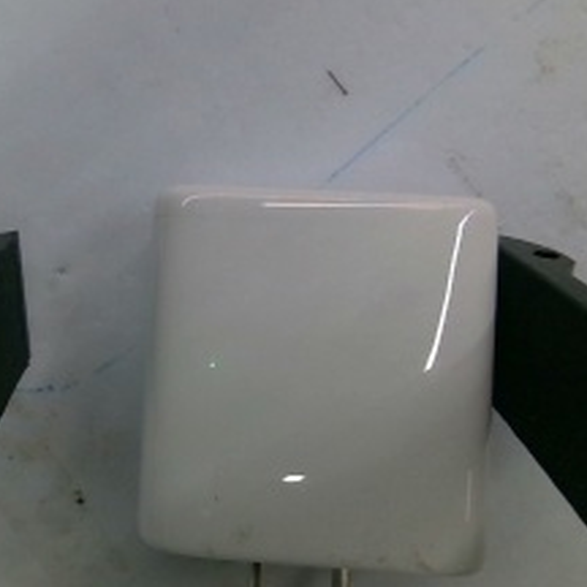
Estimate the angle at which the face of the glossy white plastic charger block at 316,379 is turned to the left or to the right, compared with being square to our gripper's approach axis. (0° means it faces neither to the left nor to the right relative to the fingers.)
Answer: Left by 2 deg.
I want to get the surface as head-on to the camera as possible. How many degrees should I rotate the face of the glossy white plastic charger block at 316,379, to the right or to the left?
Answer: Turn it left by 10 deg.
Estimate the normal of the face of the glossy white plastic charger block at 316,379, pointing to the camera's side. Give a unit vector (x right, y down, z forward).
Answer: x=0.14, y=-0.03, z=-0.99
